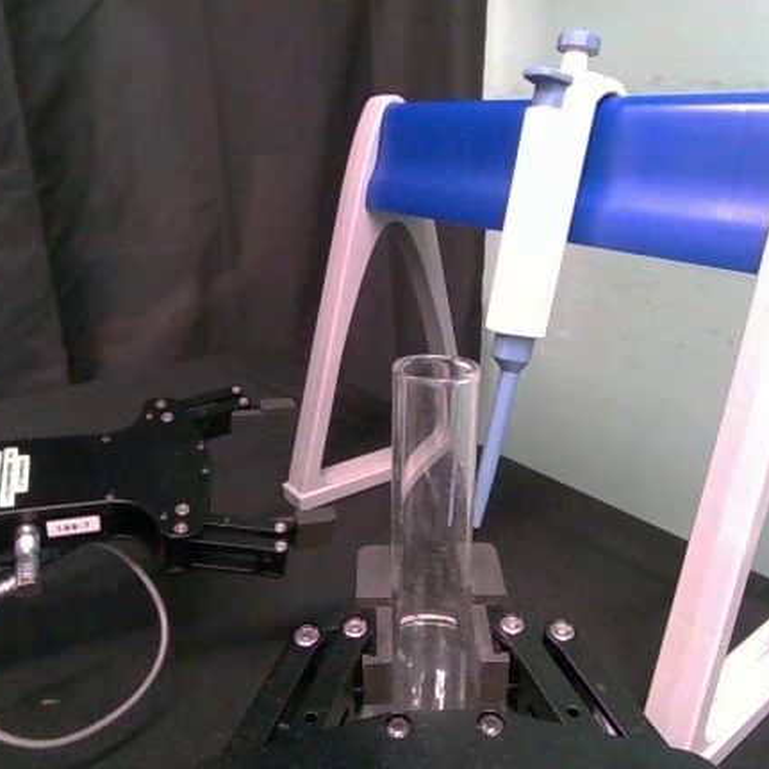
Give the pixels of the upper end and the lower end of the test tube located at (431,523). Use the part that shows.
(432,355) and (430,711)

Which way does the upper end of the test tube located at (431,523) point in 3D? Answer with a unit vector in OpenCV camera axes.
x=-0.01, y=-0.97, z=-0.23

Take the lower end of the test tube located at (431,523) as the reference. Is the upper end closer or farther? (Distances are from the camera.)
closer

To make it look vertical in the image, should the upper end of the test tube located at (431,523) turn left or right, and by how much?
0°

